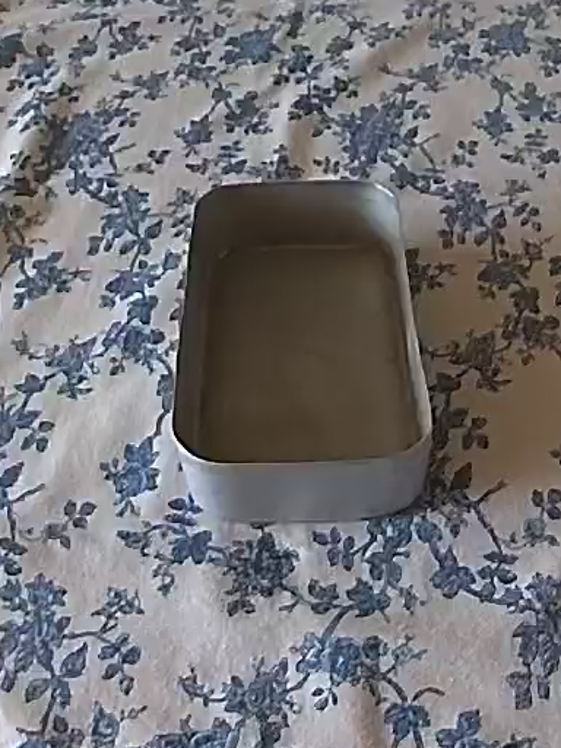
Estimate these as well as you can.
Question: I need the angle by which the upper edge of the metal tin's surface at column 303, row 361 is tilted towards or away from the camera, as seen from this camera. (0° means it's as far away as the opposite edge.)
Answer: 40° away.

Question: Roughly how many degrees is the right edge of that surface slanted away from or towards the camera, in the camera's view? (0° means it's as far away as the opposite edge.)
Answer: 3° towards.

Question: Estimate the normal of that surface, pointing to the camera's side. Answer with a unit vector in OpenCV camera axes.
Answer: x=-0.06, y=-0.63, z=-0.78

